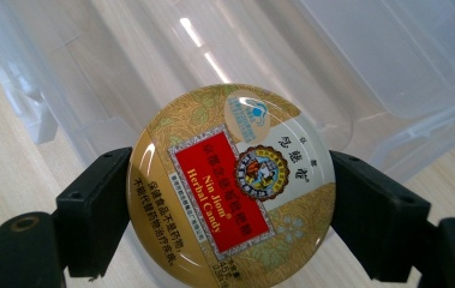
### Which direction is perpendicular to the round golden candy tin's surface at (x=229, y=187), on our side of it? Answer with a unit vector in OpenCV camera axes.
x=0.08, y=-0.05, z=-1.00

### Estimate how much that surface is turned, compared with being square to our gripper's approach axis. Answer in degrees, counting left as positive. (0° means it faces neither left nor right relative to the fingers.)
2

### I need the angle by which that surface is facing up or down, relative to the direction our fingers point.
Up by 21 degrees.

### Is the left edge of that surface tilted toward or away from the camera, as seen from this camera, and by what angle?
Toward the camera by 5 degrees.

